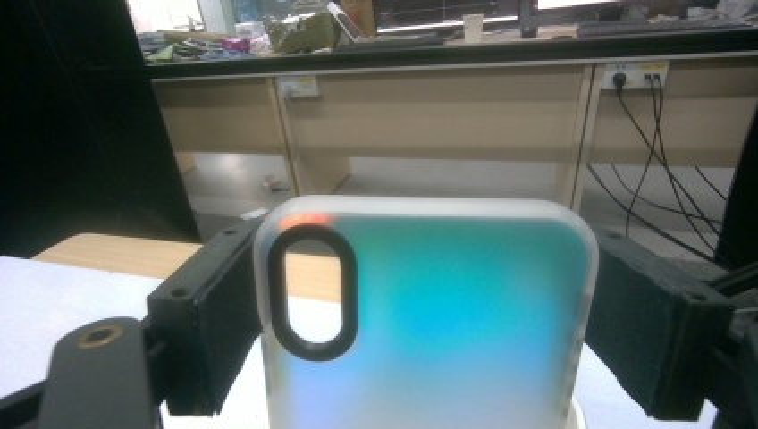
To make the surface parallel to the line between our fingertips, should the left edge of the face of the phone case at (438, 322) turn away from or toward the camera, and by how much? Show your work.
Normal (right, down, forward): (0.00, 0.33, -0.94)
Line between the fingertips: (1.00, 0.01, 0.01)
Result: 0°

